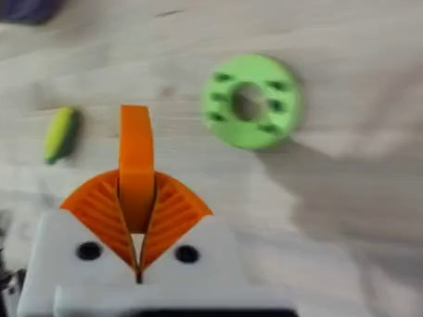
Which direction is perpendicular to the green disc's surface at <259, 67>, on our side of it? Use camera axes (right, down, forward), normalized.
(-0.40, 0.10, -0.91)
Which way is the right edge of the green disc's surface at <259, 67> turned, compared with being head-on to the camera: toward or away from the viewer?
toward
